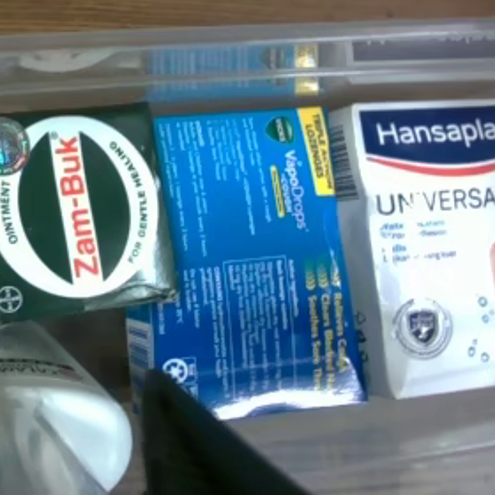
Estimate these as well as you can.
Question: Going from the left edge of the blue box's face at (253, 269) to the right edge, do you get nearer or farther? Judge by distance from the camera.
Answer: Farther

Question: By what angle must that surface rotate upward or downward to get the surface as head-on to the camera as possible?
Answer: Turn it upward by 3 degrees

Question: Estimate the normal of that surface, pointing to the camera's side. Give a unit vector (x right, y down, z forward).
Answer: x=0.49, y=0.02, z=-0.87

